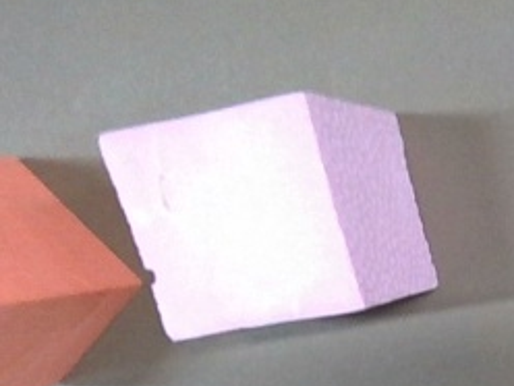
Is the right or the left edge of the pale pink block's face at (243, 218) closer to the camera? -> right
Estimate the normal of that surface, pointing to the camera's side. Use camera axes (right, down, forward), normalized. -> (-0.52, 0.03, -0.85)
